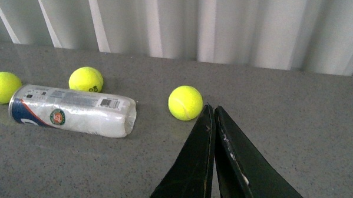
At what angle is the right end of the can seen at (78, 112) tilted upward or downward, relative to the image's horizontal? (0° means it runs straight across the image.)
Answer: Down by 10°
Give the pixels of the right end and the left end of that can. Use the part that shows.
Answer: (134, 121) and (10, 100)
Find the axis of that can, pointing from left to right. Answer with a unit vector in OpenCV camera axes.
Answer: (0.98, 0.16, -0.07)
